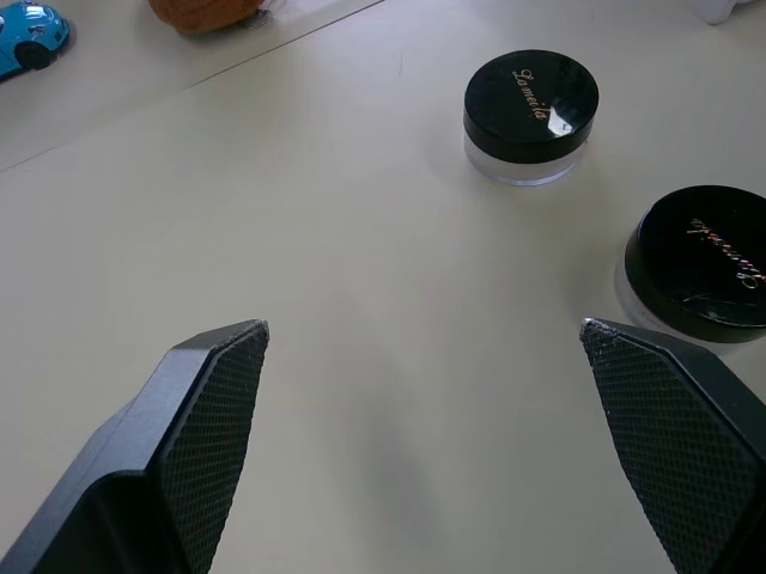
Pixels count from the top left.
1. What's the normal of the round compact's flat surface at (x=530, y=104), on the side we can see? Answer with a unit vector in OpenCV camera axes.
(-0.13, -0.38, -0.92)
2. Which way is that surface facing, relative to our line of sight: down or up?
up
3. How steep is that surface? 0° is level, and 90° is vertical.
5 deg
